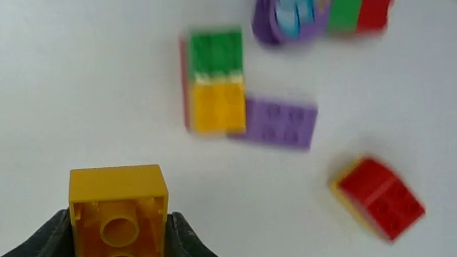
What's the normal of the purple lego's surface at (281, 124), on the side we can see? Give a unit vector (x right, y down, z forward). [0.29, 0.07, -0.96]
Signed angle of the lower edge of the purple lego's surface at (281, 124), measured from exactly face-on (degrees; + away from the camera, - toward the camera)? 4
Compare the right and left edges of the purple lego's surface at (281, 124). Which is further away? the right edge
